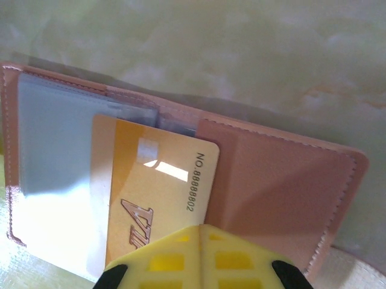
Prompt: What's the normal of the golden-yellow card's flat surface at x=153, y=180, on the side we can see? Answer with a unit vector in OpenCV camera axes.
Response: [-0.28, 0.21, -0.94]

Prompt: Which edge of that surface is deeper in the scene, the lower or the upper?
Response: lower

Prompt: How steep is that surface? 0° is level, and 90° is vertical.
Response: 1°

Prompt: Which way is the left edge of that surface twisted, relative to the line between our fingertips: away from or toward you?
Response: away

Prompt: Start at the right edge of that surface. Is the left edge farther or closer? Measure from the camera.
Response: farther

